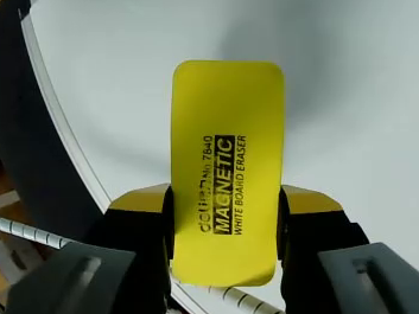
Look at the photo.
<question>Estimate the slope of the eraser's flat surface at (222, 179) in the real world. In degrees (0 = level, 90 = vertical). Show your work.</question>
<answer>Normal (right, down, forward): (-0.09, 0.16, -0.98)
Up: (-0.13, 0.24, -0.96)
Result: 6°</answer>
